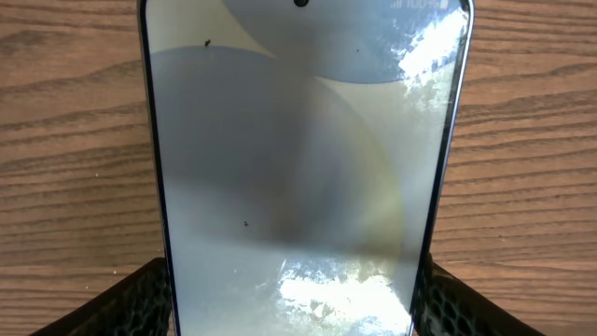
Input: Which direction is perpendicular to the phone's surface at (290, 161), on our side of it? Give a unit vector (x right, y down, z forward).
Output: [-0.04, 0.30, -0.95]
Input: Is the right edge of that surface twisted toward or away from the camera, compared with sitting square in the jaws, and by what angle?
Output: Toward by 2 degrees
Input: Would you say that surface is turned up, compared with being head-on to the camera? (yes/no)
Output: No
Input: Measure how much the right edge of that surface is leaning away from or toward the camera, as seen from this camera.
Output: Toward by 4 degrees
